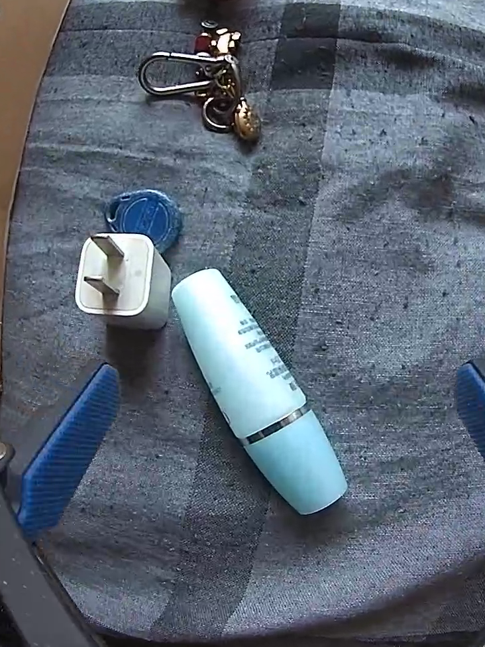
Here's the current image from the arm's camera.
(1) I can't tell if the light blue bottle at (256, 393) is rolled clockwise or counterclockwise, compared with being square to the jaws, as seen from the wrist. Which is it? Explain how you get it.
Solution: Ends: upper (195, 272); lower (324, 508)
Axis, lower to upper (right, down, forward): (-0.45, -0.88, 0.16)
Fingers: (0.11, -0.43, 0.90)
Result: Counterclockwise
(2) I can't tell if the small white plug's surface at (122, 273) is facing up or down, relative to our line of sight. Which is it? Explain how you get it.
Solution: Normal (right, down, forward): (-0.05, -0.15, -0.99)
Result: Up
